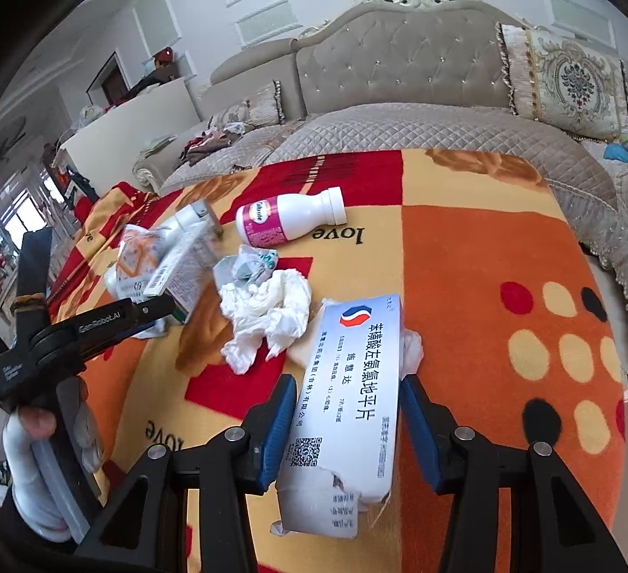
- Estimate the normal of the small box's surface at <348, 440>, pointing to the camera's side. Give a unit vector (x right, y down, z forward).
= [-0.32, -0.73, -0.61]
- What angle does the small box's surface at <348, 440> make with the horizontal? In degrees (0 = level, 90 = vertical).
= 6°
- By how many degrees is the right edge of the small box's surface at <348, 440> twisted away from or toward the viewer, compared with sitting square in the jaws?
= 15° toward
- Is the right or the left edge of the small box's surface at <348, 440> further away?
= left
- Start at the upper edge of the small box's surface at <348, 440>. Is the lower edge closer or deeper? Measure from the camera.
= closer
